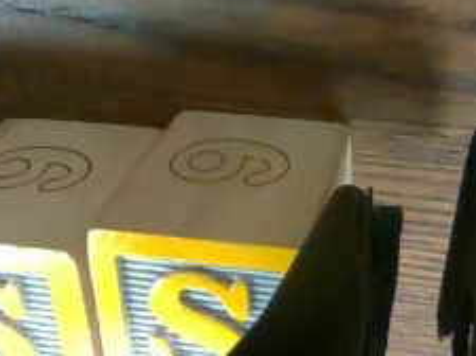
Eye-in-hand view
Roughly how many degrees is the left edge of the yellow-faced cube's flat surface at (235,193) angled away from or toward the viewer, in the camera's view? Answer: away from the viewer by 6 degrees
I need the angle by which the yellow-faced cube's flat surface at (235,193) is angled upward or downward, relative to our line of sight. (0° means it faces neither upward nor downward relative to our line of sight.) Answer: upward by 52 degrees
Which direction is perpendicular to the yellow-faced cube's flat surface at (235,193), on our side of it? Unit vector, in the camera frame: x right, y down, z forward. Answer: (-0.06, -0.80, -0.59)
